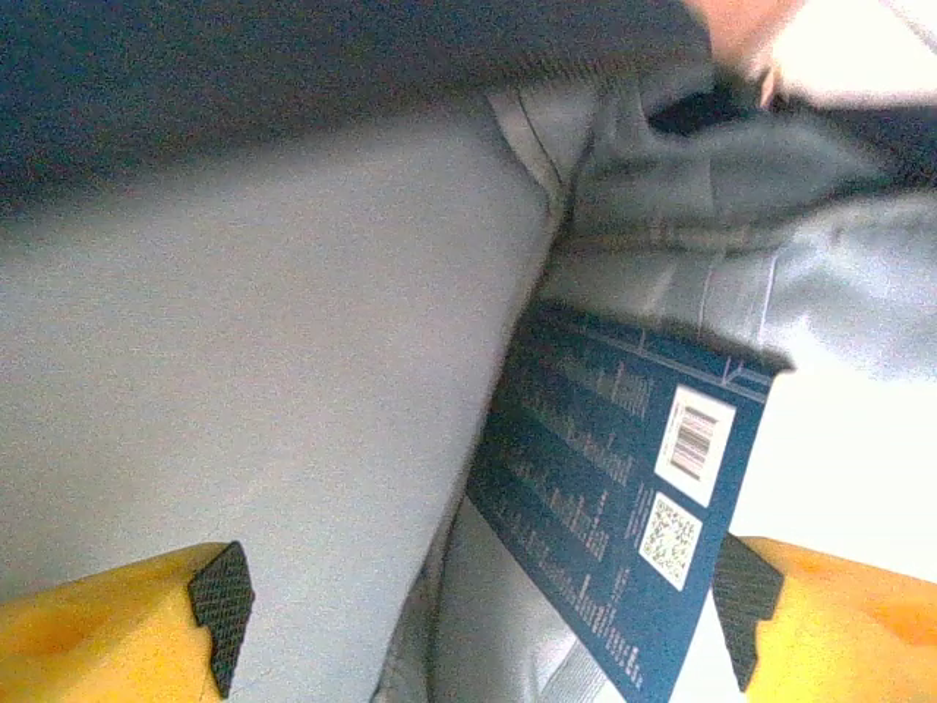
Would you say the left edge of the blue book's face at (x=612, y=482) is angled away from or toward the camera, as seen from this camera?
Away.
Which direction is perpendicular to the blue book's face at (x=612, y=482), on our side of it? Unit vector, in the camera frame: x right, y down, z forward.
[-0.84, -0.22, -0.49]
